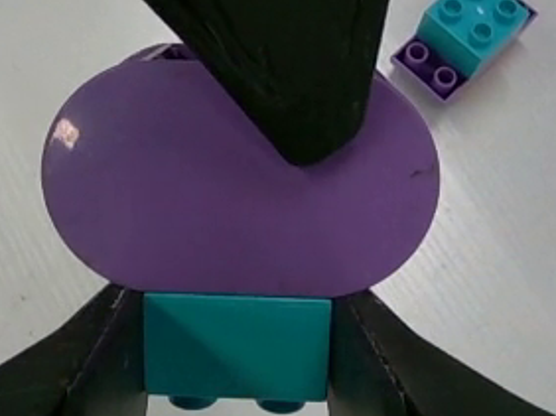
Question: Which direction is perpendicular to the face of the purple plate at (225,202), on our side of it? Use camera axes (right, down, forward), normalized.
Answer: x=0.02, y=0.28, z=-0.96

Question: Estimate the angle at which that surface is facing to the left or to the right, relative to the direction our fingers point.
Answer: left by 1°

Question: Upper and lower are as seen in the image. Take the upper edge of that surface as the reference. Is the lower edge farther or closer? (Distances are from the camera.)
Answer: farther

